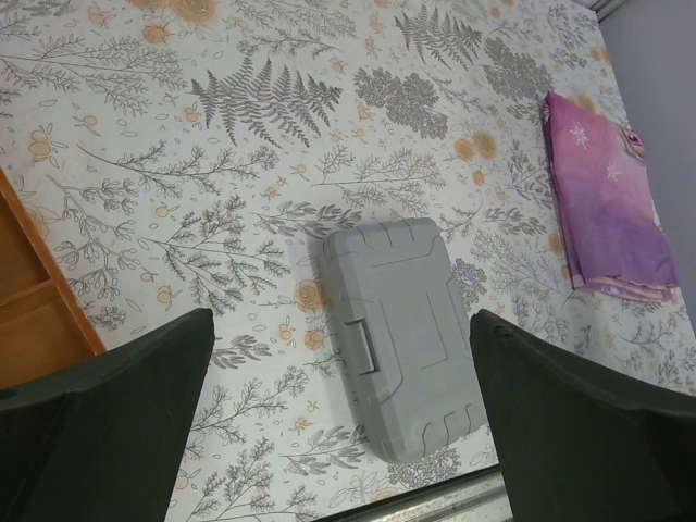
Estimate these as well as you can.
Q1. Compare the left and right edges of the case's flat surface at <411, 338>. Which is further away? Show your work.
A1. Normal (right, down, forward): [0.44, -0.26, -0.86]
Result: The right edge

